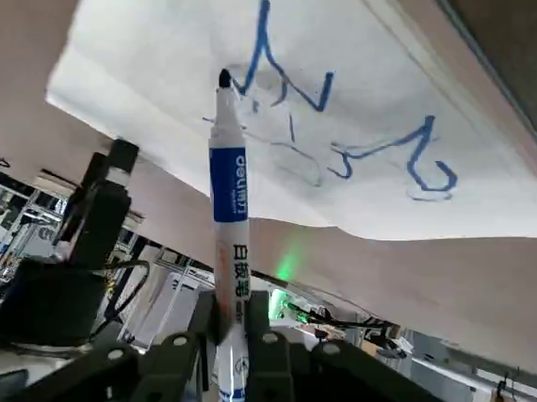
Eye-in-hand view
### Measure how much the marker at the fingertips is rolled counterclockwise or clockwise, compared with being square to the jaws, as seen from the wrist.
counterclockwise by 1°

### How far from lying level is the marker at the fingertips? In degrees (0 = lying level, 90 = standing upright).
56°

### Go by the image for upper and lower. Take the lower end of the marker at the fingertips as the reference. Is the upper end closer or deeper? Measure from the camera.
closer

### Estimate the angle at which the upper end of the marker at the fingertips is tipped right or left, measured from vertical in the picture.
left by 2°

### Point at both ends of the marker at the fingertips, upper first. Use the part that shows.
column 225, row 69 and column 237, row 400

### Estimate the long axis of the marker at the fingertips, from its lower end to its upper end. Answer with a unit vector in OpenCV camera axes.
[-0.03, -0.99, -0.13]

